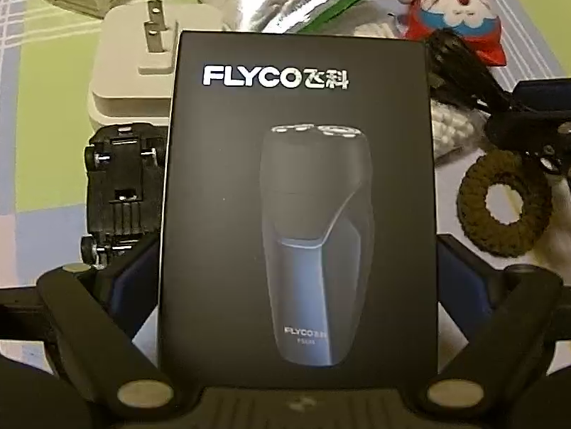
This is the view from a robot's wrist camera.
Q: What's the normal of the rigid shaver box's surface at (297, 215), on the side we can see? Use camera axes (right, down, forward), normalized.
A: x=0.02, y=-0.16, z=-0.99
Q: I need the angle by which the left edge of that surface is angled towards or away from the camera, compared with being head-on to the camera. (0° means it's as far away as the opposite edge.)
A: towards by 2 degrees
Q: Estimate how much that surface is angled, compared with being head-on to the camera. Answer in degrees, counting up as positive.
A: 9
